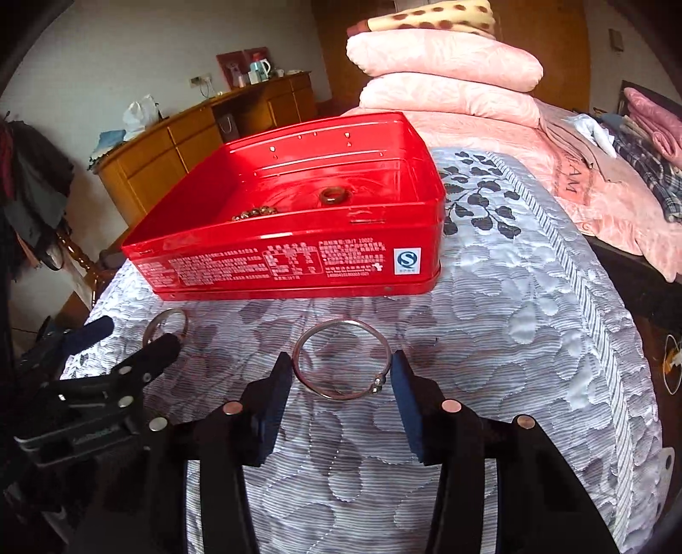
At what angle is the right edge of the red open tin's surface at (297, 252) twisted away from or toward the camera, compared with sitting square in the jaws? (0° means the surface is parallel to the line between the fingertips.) 5° toward the camera
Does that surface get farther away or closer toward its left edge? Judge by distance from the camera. Farther away
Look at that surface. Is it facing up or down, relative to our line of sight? Down
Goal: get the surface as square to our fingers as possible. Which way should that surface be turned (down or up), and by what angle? Turn it 35° up
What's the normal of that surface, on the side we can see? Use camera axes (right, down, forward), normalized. [-0.09, 0.73, -0.68]
